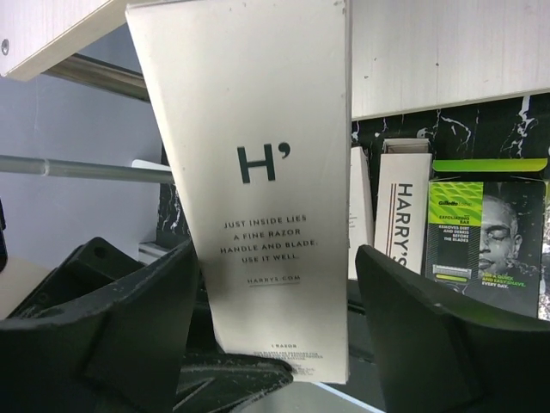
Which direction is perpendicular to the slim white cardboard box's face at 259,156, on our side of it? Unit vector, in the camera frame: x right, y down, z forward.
[-0.05, 0.48, -0.88]
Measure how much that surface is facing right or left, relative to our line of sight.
left by 6 degrees
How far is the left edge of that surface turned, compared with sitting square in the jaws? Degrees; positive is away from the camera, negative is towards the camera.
3
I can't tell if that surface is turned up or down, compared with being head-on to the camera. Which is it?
down
